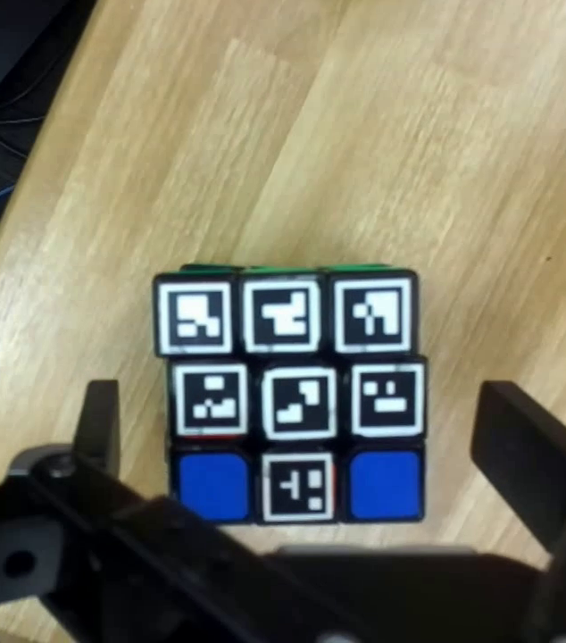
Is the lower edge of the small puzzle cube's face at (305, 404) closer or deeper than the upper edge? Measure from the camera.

Deeper.

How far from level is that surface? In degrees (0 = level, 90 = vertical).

2°.

